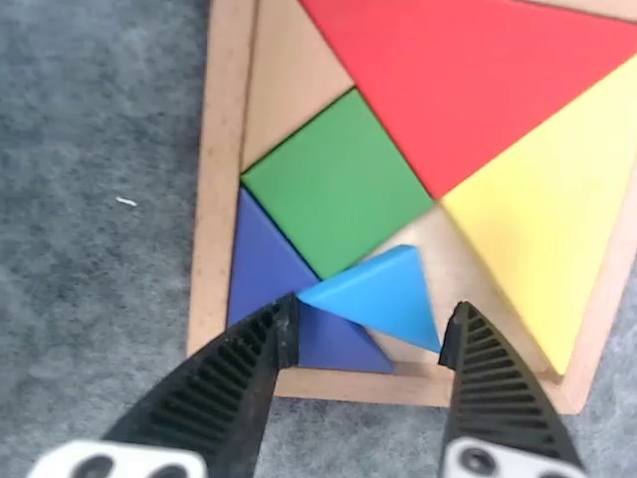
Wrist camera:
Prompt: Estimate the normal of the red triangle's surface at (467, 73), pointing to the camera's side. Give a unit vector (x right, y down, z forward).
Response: (0.08, 0.23, -0.97)

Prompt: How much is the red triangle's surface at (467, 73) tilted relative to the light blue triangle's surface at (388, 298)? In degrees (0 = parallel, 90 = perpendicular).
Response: 4 deg.

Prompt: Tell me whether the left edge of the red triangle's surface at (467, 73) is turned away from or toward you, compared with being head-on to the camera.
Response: Toward me.

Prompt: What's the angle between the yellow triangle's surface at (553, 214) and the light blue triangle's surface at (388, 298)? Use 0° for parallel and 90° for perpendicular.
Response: 5 deg.

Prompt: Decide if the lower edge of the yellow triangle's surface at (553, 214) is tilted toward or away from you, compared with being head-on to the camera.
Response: Away from me.

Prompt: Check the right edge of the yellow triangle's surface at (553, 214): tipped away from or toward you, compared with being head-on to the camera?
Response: Away from me.

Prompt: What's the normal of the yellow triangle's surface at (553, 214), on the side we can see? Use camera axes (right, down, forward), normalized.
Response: (0.07, 0.23, -0.97)

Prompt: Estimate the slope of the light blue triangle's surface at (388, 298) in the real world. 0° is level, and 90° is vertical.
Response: 4 deg.

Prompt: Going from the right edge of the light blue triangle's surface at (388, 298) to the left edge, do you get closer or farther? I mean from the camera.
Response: Closer.

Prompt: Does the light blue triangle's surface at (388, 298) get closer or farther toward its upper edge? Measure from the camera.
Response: Closer.

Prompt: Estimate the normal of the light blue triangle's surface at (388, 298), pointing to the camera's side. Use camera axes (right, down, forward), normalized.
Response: (0.15, 0.24, -0.96)

